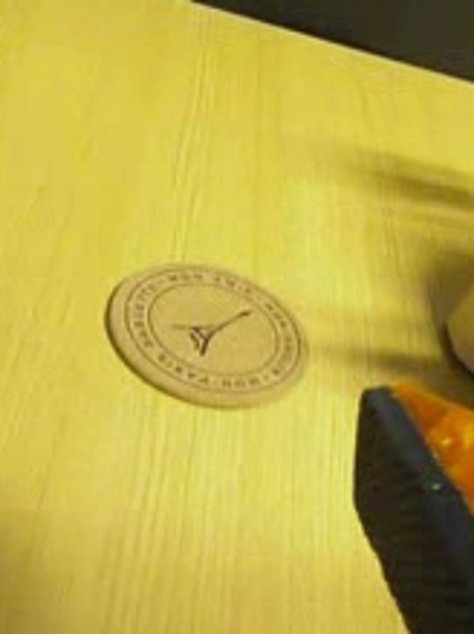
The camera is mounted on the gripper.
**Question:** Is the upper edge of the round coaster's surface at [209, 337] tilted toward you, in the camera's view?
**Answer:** no

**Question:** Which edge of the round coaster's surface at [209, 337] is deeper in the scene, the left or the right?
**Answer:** right

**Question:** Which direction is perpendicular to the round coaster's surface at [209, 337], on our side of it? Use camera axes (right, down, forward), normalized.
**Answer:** (0.34, -0.64, -0.69)

